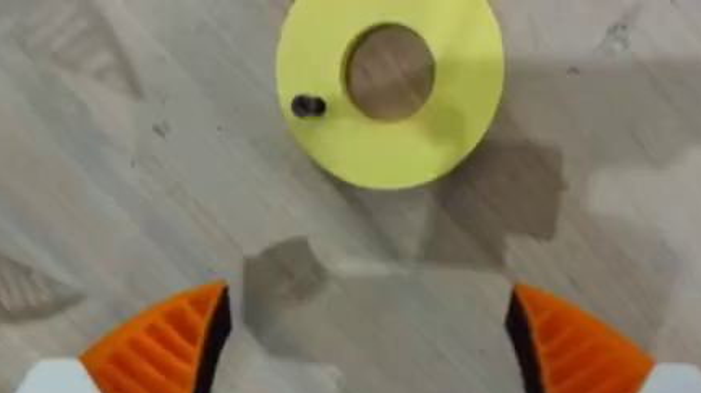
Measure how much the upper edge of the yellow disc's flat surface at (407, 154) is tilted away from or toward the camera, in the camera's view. toward the camera by 4°
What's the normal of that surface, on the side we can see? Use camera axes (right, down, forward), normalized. x=-0.15, y=0.14, z=-0.98
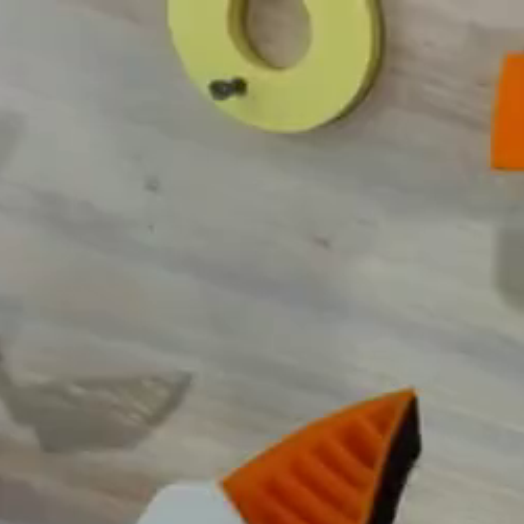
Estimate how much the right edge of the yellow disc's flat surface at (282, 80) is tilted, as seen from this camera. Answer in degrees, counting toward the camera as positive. 22
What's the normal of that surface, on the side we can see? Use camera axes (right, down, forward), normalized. x=-0.40, y=0.28, z=-0.87
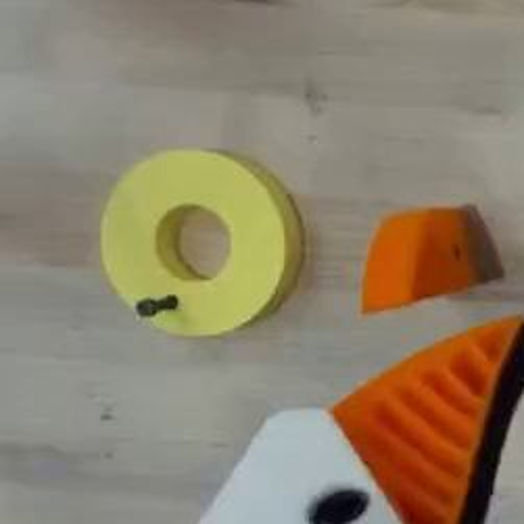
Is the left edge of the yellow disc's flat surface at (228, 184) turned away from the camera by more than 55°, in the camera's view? nope
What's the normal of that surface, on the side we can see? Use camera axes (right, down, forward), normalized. x=-0.50, y=0.06, z=-0.87
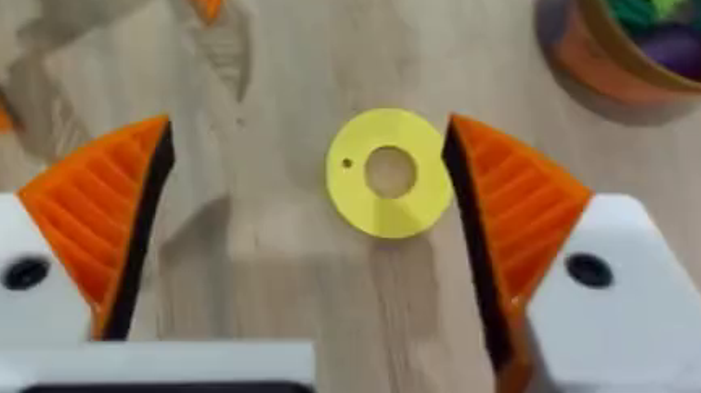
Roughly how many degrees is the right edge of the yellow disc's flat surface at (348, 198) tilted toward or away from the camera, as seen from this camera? away from the camera by 7°
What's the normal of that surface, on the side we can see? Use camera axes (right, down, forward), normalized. x=0.13, y=-0.07, z=-0.99
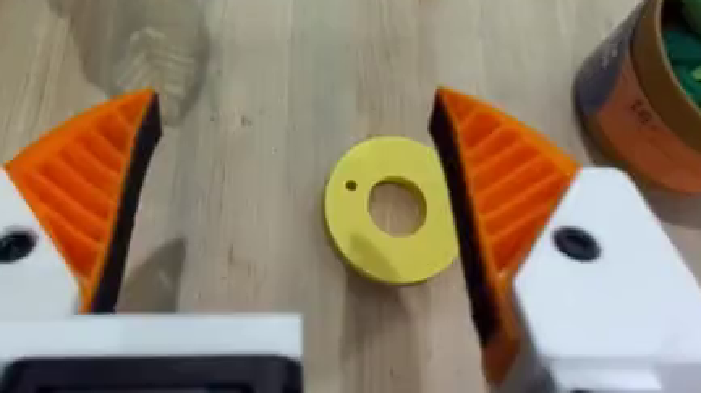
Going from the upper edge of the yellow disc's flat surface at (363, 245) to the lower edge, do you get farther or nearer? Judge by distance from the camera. nearer
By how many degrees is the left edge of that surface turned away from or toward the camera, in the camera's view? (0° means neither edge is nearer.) toward the camera by 13°
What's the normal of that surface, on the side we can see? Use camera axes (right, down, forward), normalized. x=0.20, y=-0.25, z=-0.95
